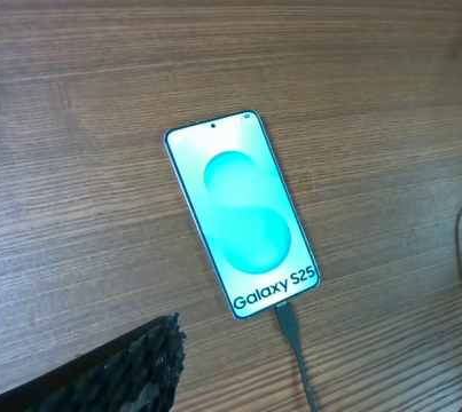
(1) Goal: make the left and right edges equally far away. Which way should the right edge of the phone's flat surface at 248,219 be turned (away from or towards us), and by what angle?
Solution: Turn it towards us by 4 degrees
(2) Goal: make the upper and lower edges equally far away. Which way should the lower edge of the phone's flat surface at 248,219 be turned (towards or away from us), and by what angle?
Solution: Turn it away from us by 3 degrees
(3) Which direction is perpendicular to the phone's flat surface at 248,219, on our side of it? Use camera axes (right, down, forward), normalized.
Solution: (0.03, -0.09, -1.00)
